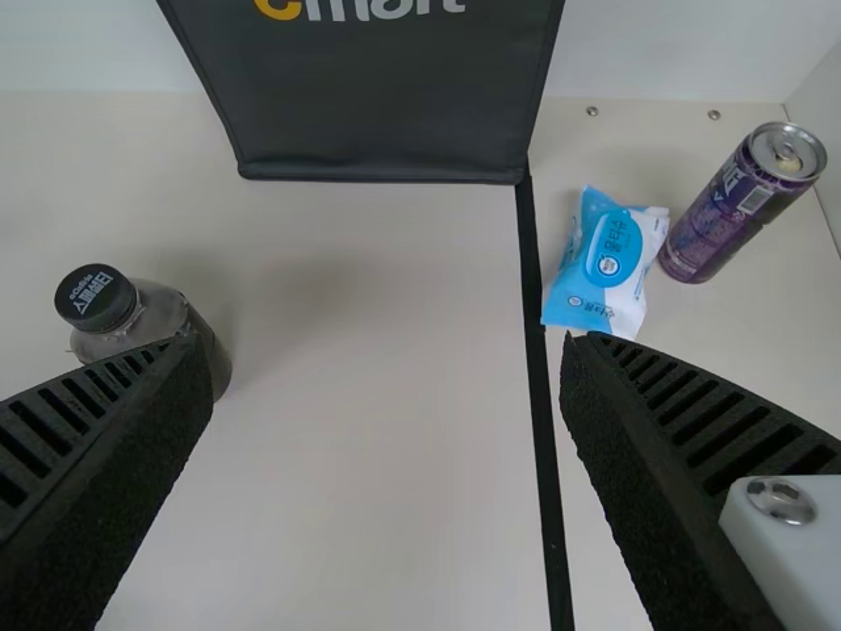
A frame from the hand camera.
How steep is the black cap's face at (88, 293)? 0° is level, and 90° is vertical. 1 deg
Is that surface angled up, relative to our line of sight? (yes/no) yes
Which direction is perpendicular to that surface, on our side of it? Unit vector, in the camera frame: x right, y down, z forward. x=0.03, y=-0.40, z=-0.91
